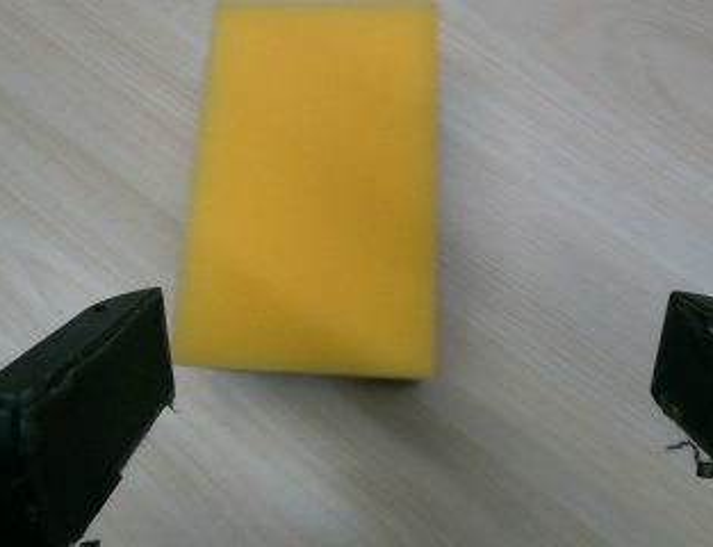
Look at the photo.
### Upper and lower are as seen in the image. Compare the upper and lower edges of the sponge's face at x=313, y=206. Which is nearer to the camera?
the lower edge

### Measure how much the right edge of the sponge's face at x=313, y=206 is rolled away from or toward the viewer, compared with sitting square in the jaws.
toward the viewer by 3°

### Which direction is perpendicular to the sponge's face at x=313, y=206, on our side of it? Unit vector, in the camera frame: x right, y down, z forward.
(-0.06, -0.19, -0.98)

